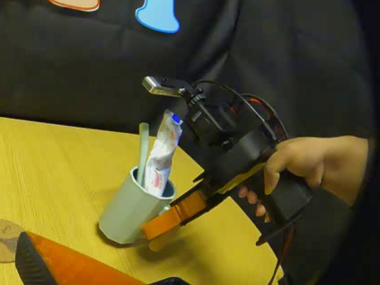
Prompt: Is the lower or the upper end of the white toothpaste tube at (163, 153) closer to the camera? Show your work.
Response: Ends: lower (149, 193); upper (173, 111)
Axis, upper to lower (right, down, forward): [-0.25, 0.95, 0.20]
Result: Upper.

